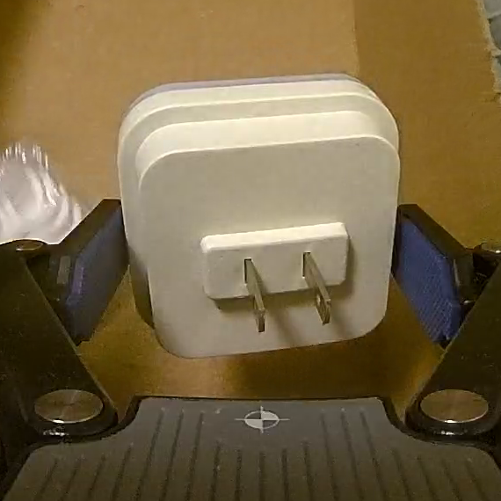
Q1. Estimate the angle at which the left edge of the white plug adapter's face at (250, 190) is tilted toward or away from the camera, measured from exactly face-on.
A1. 6 degrees toward.

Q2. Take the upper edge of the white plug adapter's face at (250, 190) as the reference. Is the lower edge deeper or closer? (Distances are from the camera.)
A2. Deeper.

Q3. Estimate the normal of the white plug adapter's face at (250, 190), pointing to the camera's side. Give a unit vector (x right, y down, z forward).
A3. [0.09, 0.50, -0.86]

